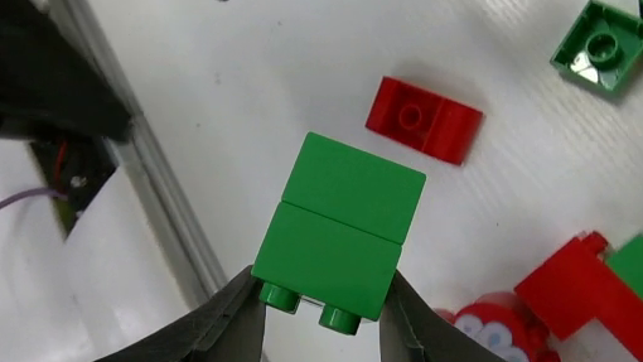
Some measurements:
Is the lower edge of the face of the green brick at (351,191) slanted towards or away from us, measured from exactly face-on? Towards
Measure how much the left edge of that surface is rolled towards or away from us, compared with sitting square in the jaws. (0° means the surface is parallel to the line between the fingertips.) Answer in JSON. {"direction": "towards", "degrees": 3}
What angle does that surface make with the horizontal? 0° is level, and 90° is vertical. 38 degrees
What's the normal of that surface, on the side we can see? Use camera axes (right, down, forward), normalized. x=0.01, y=-0.28, z=-0.96
